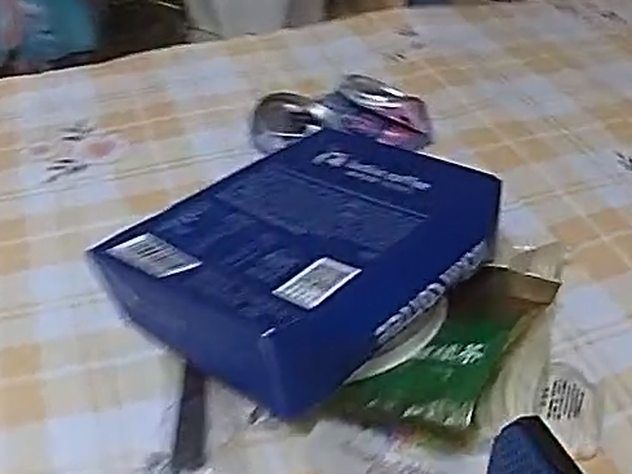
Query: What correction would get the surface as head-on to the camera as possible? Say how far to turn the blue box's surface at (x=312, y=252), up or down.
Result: turn it 56° down
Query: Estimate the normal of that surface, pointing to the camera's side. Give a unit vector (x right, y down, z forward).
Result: x=-0.07, y=-0.84, z=-0.54
